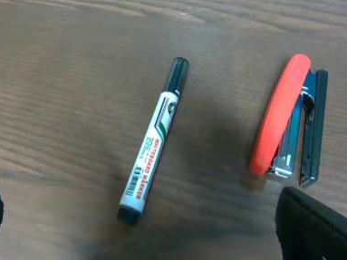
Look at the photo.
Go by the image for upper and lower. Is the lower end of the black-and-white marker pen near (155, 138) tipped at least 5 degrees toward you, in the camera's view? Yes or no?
Yes
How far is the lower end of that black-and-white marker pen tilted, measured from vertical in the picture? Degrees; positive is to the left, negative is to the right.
20
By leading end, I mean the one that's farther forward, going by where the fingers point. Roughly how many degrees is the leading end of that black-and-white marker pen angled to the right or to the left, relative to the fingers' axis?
23 degrees right
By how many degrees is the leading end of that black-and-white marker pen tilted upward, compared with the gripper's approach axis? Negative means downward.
32
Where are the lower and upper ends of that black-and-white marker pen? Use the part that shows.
(125, 222) and (183, 58)
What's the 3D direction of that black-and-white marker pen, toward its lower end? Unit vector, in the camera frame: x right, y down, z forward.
(-0.28, 0.85, -0.45)
